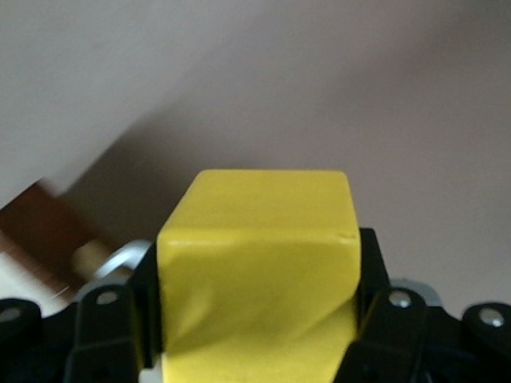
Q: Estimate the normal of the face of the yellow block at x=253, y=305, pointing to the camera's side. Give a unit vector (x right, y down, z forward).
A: (-0.07, 0.37, -0.93)
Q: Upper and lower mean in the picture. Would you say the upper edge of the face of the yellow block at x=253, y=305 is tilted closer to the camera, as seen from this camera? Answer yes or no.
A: Yes.
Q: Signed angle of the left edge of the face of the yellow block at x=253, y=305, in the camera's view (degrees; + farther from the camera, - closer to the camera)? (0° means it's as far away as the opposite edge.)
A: 4
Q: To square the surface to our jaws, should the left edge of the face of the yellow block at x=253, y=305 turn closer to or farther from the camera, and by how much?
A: Turn it 1 degree farther from the camera.
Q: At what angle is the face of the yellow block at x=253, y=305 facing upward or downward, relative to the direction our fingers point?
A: 2 degrees down.
